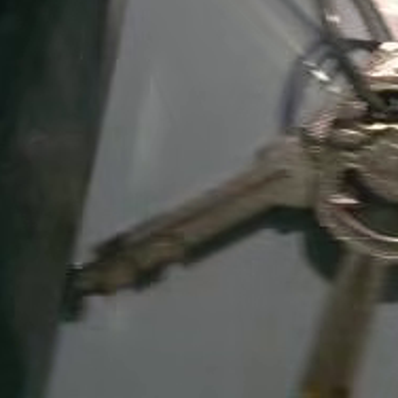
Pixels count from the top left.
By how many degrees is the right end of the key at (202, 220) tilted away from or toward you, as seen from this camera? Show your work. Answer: Ends: right (321, 155); left (74, 291)
Axis, left to right (right, down, forward): x=0.89, y=-0.44, z=0.08
Result: Away by 5°
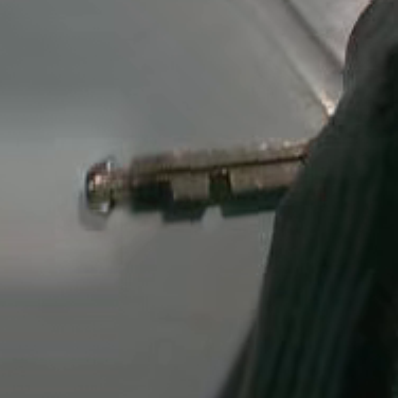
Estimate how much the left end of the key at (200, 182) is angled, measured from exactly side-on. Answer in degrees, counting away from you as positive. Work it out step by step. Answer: Ends: left (83, 191); right (310, 175)
Axis, right to left (right, down, forward): x=-1.00, y=0.05, z=0.06
Result: 3
